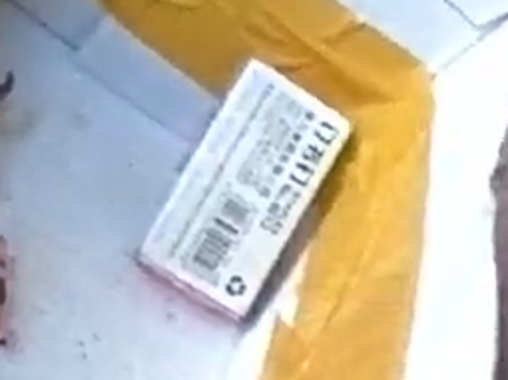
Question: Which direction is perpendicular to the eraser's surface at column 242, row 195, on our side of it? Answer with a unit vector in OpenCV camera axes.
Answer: (0.28, -0.04, -0.96)

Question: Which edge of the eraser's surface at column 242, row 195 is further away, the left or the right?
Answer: the right edge

